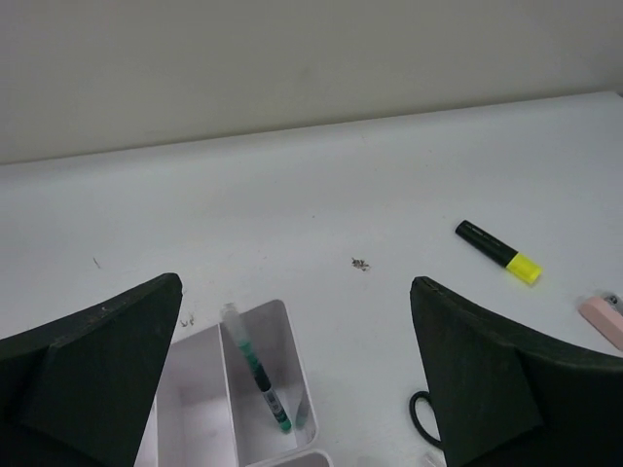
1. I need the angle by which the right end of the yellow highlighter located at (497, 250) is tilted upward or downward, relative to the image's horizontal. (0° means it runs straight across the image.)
Down by 34 degrees
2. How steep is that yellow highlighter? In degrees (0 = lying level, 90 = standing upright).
1 degree
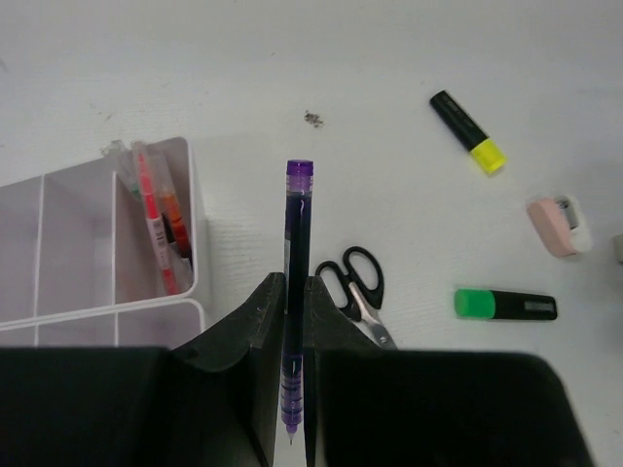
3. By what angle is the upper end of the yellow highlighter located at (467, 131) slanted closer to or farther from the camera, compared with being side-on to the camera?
Farther by 6 degrees
